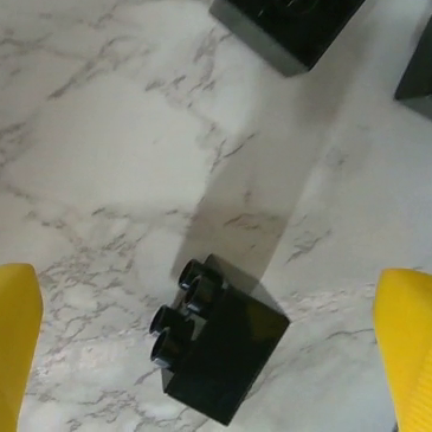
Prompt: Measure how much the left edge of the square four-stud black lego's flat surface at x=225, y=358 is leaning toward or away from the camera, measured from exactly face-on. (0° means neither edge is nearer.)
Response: 10 deg toward

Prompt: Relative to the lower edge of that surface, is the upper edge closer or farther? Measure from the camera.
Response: closer

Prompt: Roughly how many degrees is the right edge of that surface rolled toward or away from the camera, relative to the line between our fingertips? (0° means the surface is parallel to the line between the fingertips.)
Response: 7 deg away

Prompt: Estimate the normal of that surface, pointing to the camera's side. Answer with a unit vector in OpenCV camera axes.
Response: (0.14, 0.17, -0.98)

